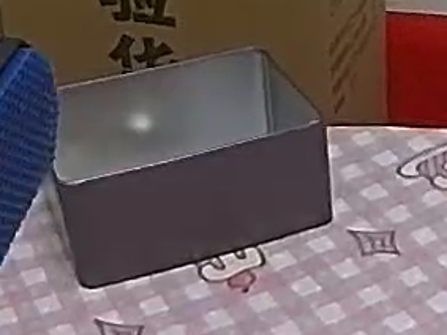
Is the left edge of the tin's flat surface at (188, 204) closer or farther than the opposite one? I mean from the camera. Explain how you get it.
Normal (right, down, forward): [0.34, 0.50, -0.79]
Result: Closer

